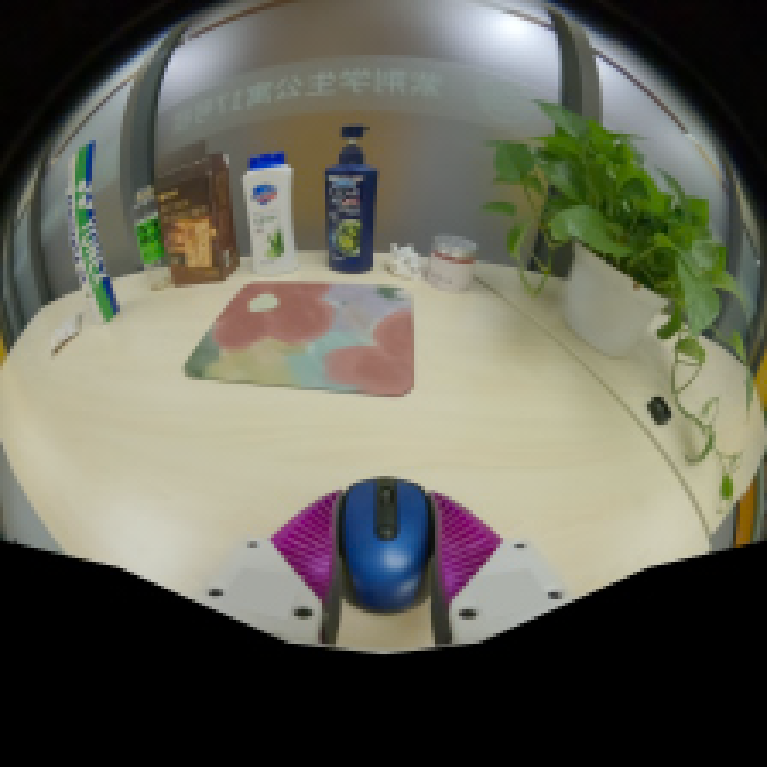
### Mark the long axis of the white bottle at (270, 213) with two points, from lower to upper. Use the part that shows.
(275, 274) and (267, 154)

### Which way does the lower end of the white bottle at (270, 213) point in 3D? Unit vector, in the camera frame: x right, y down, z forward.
[-0.06, 0.71, 0.70]

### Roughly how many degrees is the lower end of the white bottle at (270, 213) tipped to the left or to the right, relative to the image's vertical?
4° right

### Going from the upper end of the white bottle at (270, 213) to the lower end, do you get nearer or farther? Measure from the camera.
farther

